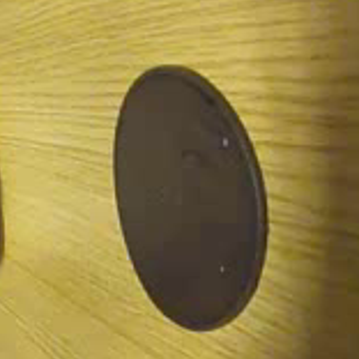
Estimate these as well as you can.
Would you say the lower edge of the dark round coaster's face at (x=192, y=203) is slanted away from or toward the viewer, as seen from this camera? away
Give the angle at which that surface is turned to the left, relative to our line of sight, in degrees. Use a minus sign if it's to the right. 58
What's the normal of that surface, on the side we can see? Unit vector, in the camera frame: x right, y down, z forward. [-0.85, 0.13, -0.51]
